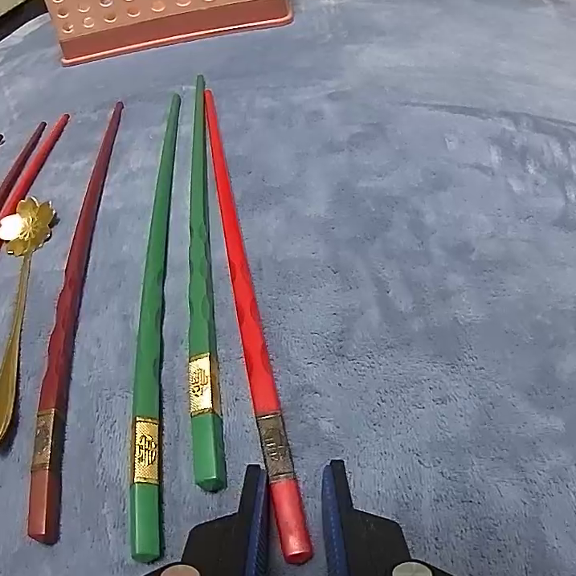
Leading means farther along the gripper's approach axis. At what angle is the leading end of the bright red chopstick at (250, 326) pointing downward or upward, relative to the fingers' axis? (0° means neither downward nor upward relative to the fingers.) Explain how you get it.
Ends: upper (206, 89); lower (300, 562)
Axis, lower to upper (right, down, forward): [-0.20, -0.72, 0.66]
Fingers: [0.02, -0.12, 0.99]
Result: 41° upward
